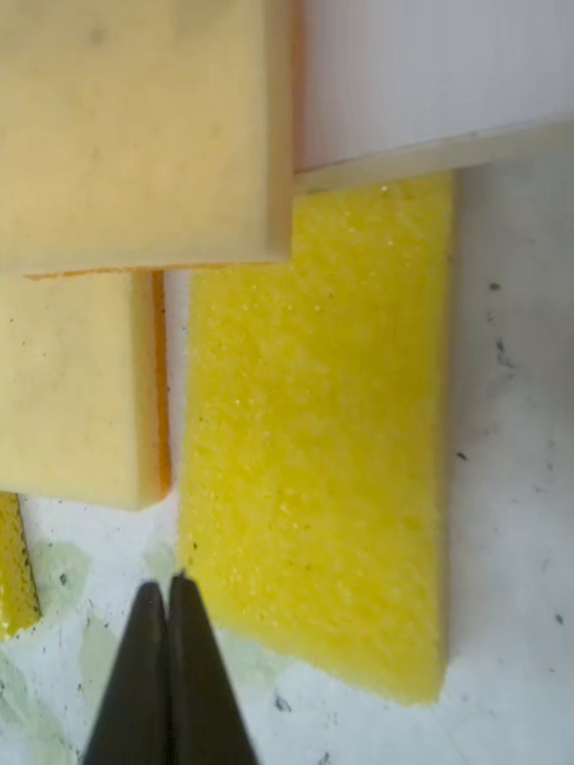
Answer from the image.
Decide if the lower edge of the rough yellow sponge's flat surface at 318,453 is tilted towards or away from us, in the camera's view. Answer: Away.
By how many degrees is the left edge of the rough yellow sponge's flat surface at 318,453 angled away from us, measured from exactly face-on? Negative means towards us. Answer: 21
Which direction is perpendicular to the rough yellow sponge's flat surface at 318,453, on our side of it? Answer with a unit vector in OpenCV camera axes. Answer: (-0.39, 0.08, -0.92)
